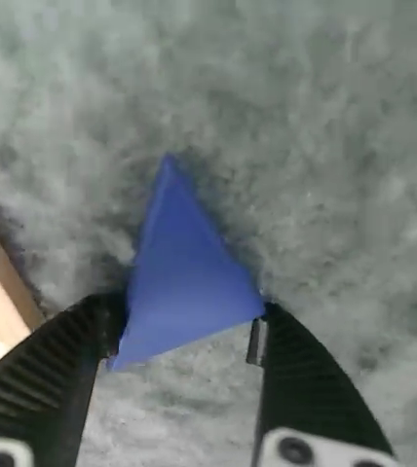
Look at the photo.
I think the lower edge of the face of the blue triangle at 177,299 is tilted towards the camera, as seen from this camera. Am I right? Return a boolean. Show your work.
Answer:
Normal (right, down, forward): x=0.13, y=0.55, z=-0.83
Result: false
